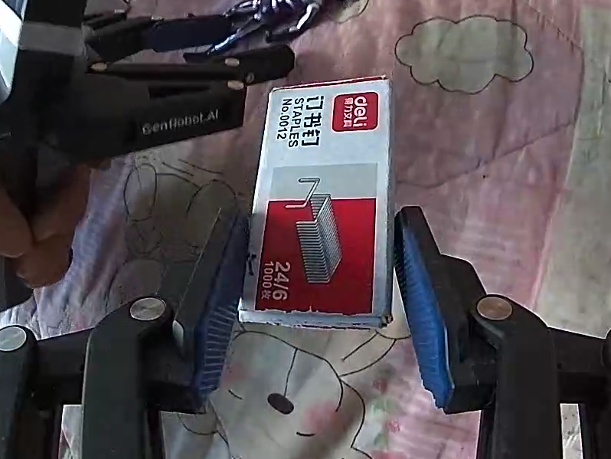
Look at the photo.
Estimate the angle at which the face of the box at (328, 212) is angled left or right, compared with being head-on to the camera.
16° left
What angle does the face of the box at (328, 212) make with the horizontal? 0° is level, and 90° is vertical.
10°
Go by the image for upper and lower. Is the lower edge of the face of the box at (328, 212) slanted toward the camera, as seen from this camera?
yes
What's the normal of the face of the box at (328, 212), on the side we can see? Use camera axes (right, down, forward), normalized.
[-0.29, -0.34, -0.89]
